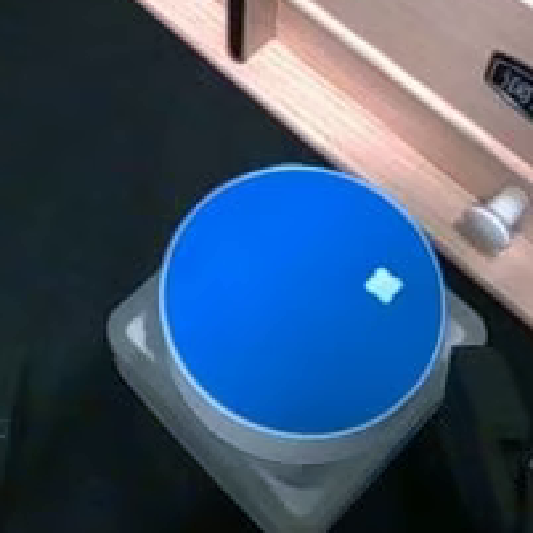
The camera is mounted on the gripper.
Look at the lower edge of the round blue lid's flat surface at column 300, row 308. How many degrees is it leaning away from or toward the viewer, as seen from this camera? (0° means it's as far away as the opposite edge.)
21° toward
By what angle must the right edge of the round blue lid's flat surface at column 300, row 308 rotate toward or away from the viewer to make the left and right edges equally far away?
turn it 3° toward the viewer
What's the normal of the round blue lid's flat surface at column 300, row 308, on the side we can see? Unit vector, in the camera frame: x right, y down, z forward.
x=0.01, y=-0.40, z=-0.92
